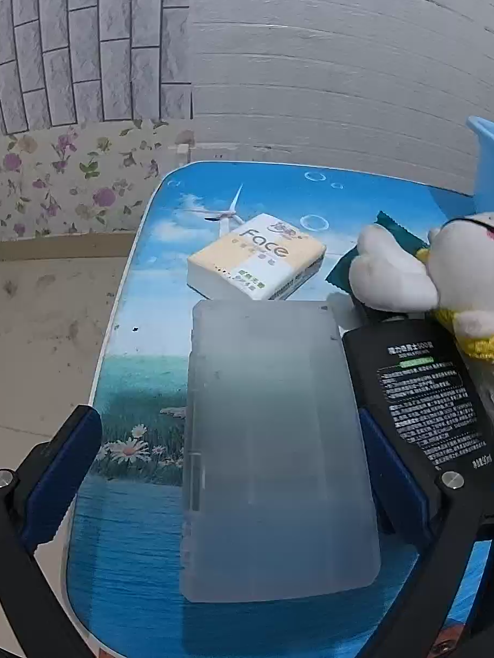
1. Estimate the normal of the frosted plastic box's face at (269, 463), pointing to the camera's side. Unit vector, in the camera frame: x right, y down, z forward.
(0.05, -0.63, -0.77)
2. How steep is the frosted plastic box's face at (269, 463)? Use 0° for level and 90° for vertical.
2°.
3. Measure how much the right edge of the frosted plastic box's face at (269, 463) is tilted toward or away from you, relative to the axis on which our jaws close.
Toward by 1°.
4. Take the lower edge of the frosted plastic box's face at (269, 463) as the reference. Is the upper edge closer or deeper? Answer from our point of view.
Deeper.
